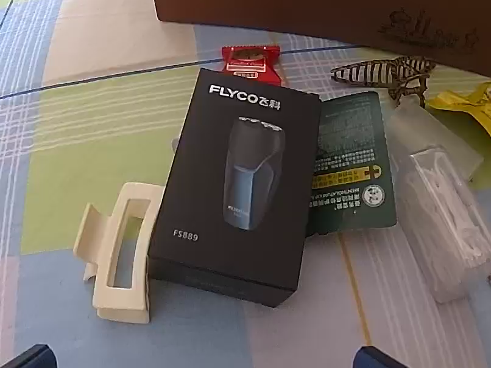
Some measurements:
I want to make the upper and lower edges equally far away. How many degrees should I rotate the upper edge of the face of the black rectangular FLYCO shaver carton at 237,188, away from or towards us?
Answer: Turn it towards us by 24 degrees
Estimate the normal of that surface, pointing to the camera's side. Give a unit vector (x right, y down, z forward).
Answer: (0.15, -0.42, -0.90)
